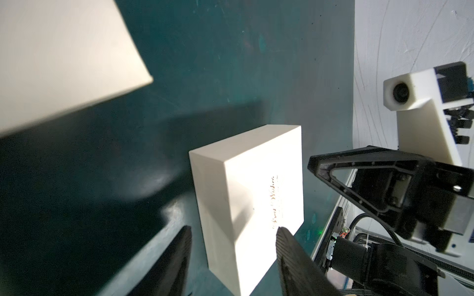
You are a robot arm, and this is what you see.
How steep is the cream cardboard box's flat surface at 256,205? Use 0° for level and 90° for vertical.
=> 3°
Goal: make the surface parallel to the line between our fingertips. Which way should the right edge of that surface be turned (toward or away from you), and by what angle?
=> Turn it 42° toward me
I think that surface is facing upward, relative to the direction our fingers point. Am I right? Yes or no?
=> Yes
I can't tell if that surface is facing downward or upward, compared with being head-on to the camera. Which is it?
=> Down
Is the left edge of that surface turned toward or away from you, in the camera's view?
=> Toward
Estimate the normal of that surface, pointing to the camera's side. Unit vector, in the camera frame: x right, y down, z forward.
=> [0.67, 0.10, -0.73]
